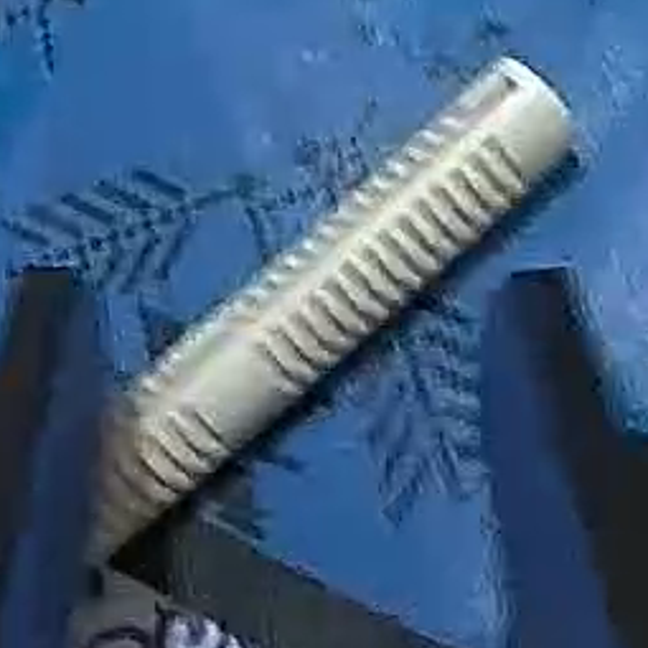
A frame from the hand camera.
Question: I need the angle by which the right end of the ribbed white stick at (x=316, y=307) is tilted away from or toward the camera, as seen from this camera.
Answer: 0°.

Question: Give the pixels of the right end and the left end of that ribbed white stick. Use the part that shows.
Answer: (x=552, y=90) and (x=75, y=517)

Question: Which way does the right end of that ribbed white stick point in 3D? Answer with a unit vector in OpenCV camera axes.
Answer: (0.74, -0.67, 0.00)

